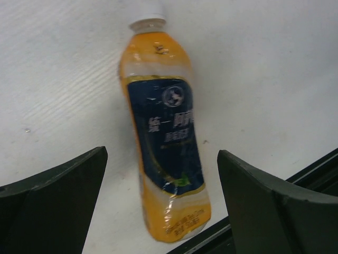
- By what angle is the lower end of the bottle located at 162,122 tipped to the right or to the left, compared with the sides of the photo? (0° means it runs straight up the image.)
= Right by 10°
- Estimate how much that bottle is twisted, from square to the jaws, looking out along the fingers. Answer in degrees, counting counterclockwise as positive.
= 13
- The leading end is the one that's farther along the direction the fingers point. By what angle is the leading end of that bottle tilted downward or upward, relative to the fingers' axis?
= Up by 50°
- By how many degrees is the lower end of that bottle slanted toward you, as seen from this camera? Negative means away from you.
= -11
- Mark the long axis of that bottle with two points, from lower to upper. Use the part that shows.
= 184,240 and 140,0
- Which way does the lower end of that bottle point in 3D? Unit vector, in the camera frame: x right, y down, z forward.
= x=0.17, y=0.97, z=0.17
